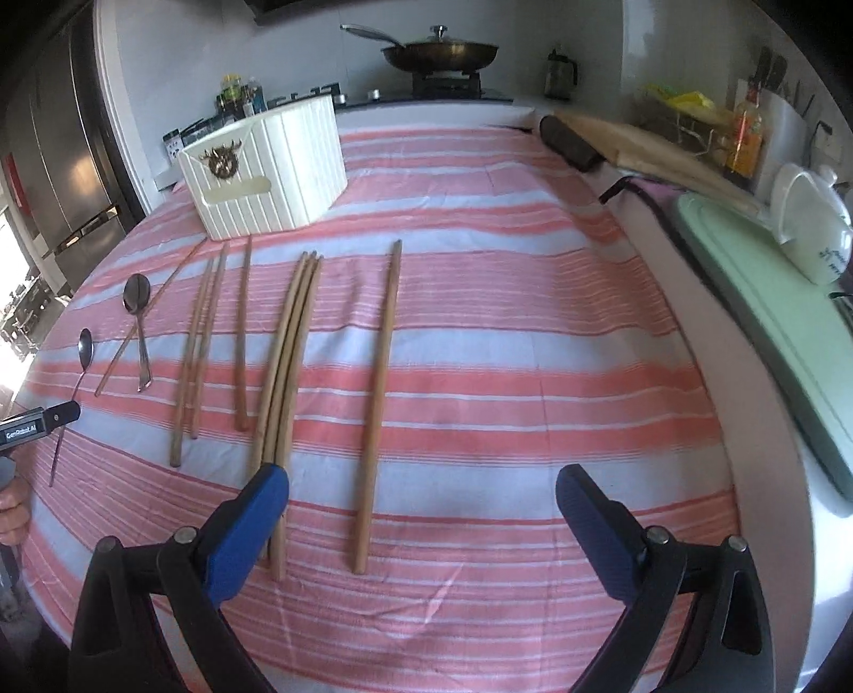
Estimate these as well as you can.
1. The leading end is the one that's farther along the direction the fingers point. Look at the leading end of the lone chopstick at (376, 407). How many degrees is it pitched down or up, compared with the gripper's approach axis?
up by 38 degrees
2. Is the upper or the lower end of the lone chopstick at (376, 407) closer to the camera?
the lower end
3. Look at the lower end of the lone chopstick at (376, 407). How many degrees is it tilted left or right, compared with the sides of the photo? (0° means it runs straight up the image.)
left by 7 degrees
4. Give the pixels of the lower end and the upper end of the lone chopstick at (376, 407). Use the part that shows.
(360, 574) and (399, 240)
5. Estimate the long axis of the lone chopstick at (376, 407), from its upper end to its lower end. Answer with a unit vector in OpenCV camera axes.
(-0.02, 0.76, -0.65)
